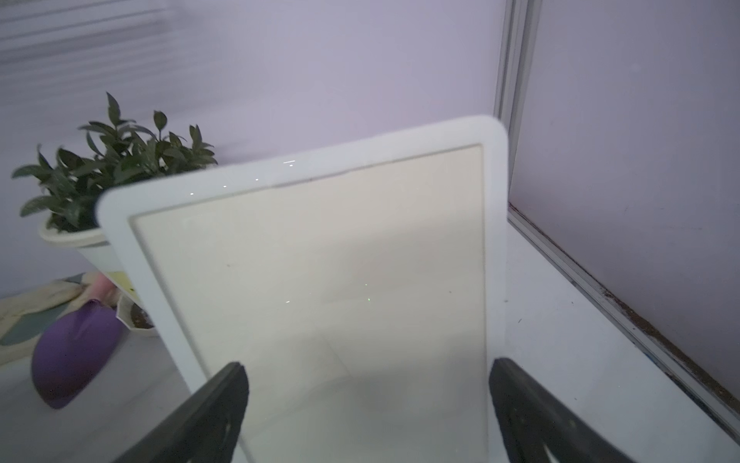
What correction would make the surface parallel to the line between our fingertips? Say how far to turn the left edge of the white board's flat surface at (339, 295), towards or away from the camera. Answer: turn it away from the camera by 7°
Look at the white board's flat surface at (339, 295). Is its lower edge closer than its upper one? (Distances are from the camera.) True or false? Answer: false
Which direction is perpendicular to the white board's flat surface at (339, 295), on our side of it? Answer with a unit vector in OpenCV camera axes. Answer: (0.14, 0.35, -0.93)
